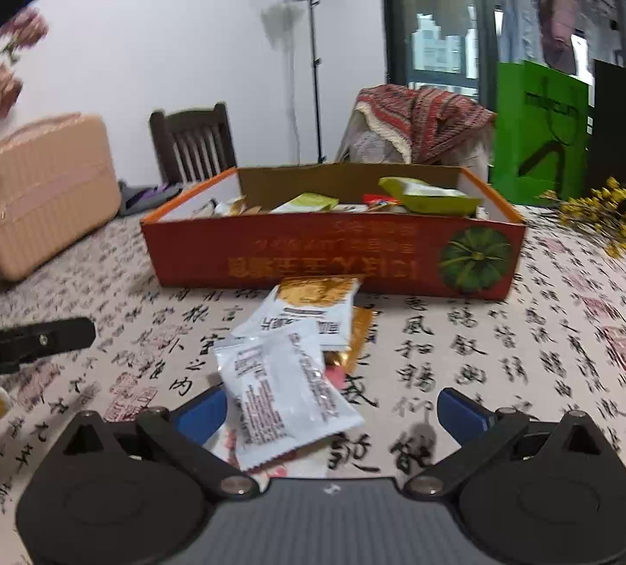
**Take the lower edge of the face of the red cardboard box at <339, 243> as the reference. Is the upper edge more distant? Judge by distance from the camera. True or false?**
False.

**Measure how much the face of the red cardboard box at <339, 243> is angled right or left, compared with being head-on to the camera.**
Left by 8°.

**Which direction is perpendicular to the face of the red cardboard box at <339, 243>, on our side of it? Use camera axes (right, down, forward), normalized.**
x=-0.19, y=0.56, z=-0.81

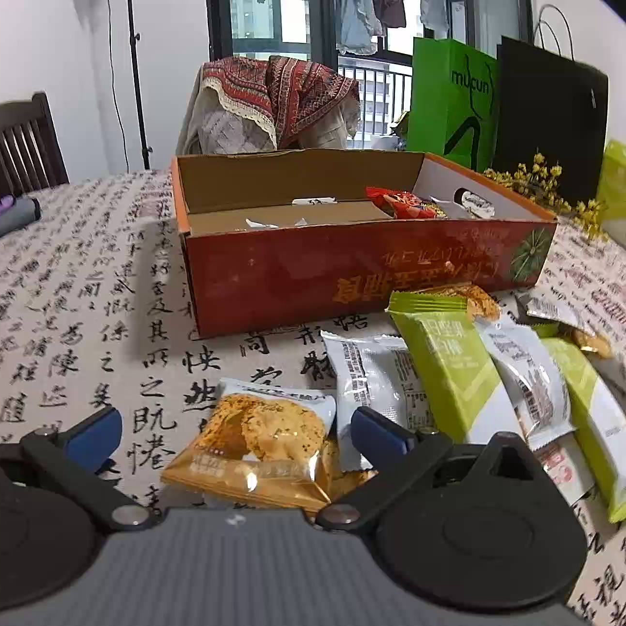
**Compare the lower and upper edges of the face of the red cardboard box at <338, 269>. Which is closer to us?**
Upper.

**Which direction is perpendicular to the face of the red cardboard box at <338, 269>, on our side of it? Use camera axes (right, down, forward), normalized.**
x=0.33, y=0.62, z=-0.71

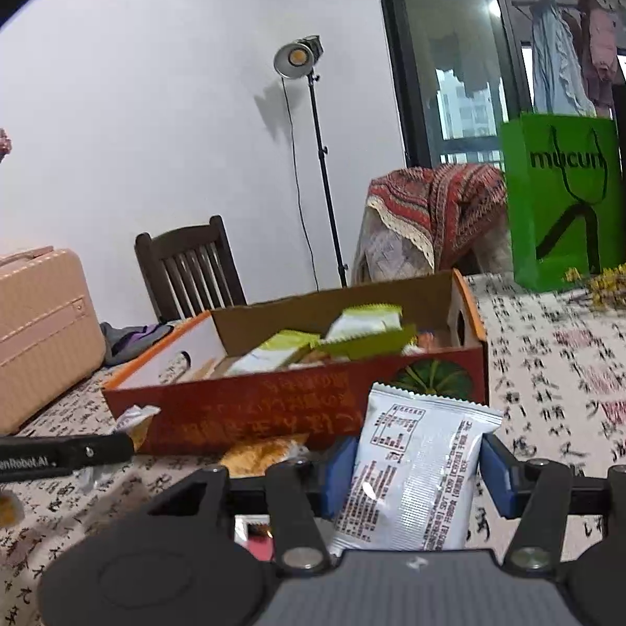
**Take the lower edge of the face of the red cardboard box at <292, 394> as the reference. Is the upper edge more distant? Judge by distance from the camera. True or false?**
False.

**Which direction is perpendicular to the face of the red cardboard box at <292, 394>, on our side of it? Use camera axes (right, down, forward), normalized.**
x=-0.24, y=0.35, z=-0.90

